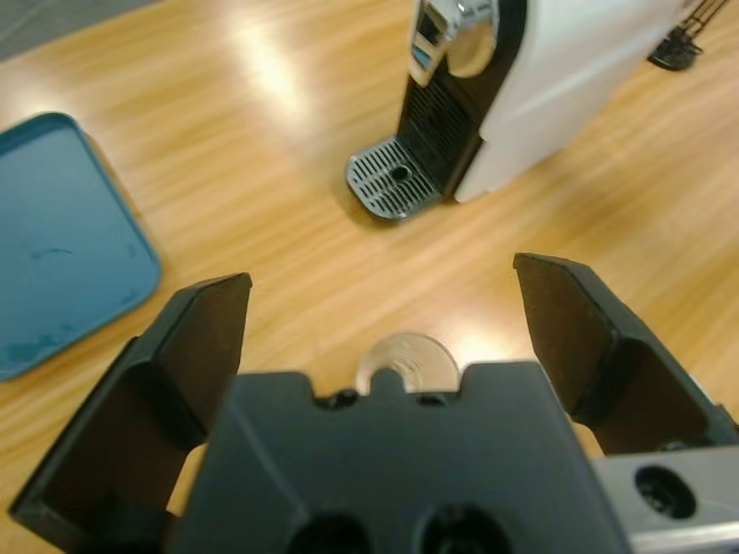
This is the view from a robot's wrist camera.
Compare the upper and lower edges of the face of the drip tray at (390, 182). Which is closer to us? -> The lower edge
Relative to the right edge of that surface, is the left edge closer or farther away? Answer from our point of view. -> Closer
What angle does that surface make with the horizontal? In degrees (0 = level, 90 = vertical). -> 2°
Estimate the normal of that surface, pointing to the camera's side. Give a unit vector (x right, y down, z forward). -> x=0.12, y=-0.32, z=-0.94
